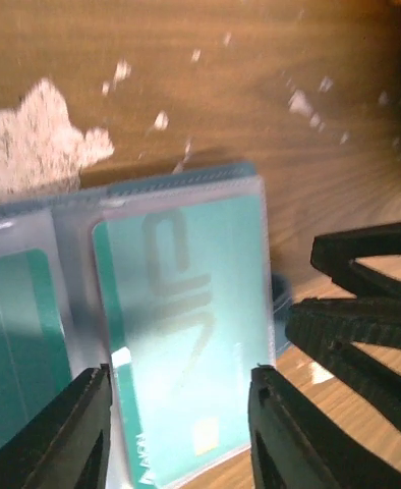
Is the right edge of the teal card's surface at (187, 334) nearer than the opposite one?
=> no
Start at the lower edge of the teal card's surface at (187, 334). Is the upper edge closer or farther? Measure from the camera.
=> closer
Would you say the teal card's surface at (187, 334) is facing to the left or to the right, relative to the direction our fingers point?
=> right
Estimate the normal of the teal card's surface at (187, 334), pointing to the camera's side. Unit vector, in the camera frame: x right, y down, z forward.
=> (0.55, 0.15, -0.82)
